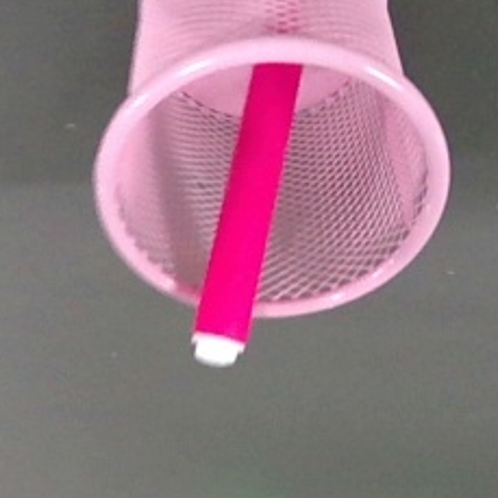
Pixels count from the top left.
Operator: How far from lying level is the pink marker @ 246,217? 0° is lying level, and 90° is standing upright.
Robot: 58 degrees
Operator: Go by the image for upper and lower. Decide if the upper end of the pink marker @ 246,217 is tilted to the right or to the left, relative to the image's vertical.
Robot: right
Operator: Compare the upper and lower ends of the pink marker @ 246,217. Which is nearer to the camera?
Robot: lower
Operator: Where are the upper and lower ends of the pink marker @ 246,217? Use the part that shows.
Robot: 282,62 and 212,366
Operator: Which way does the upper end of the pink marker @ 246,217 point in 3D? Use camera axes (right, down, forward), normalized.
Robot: (0.21, -0.93, 0.30)
